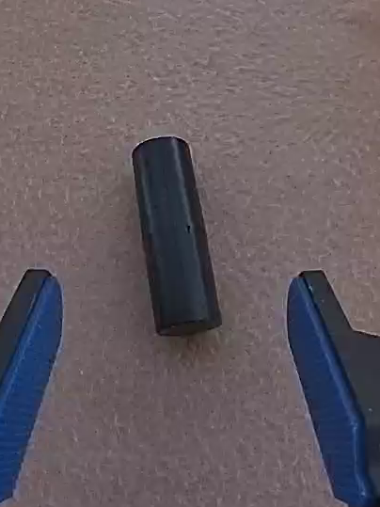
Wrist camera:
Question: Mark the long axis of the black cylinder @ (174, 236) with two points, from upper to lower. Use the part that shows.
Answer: (157, 137) and (191, 335)

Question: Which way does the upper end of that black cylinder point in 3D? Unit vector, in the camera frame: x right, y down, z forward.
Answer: (-0.17, -0.94, 0.31)

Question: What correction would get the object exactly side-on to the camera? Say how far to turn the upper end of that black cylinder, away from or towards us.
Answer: Turn it towards us by 20°

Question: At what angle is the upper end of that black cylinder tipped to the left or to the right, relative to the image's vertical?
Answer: Left by 10°

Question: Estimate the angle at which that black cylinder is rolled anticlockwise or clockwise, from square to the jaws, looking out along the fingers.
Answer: Anticlockwise by 13°

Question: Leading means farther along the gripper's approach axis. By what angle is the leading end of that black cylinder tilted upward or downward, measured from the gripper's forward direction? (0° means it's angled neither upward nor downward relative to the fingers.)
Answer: Up by 45°

